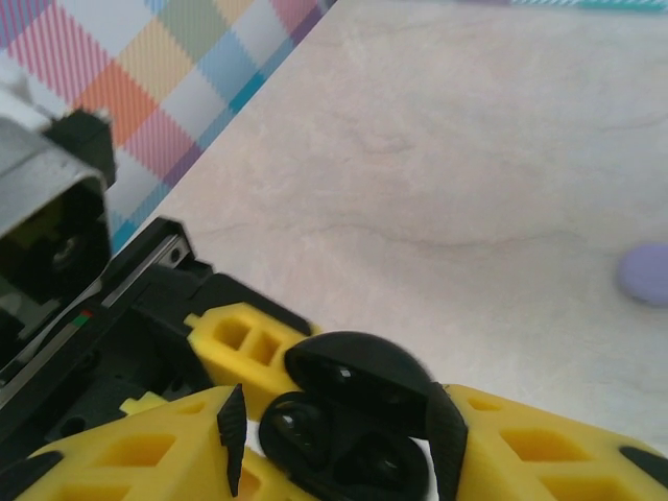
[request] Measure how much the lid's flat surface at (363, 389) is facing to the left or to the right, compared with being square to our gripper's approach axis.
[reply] left by 26 deg
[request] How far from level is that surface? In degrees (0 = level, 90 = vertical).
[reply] 50 deg
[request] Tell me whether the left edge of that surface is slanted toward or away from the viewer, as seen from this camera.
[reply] away
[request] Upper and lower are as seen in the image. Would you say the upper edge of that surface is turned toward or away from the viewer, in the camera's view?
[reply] toward
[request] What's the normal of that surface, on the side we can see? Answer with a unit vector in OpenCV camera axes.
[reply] [-0.44, 0.39, -0.81]
